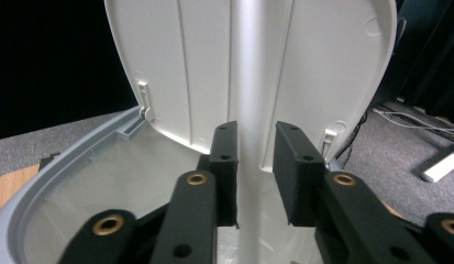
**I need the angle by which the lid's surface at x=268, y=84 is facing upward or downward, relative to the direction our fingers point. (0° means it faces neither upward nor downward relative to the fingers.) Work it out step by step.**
Normal (right, down, forward): x=-0.39, y=0.61, z=-0.69
Fingers: x=0.02, y=-0.31, z=0.95
Result: 23° down

